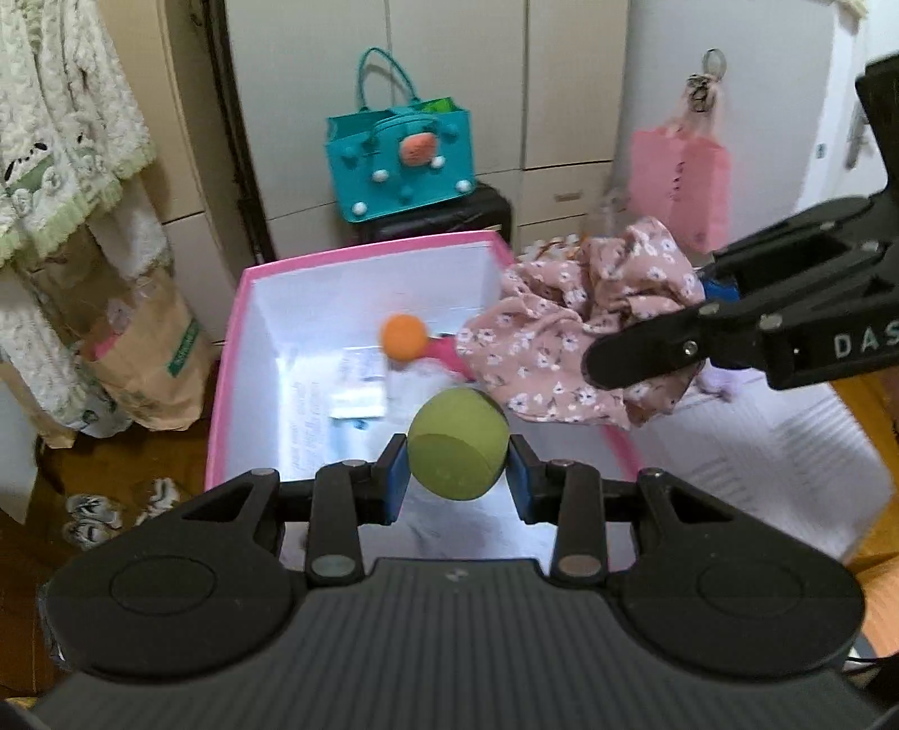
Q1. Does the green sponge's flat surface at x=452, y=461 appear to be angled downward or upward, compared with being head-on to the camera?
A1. down

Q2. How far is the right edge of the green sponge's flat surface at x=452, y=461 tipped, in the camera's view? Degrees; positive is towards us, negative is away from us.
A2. 16

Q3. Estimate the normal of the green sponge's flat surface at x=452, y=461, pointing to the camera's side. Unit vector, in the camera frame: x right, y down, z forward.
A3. (-0.25, 0.28, -0.93)

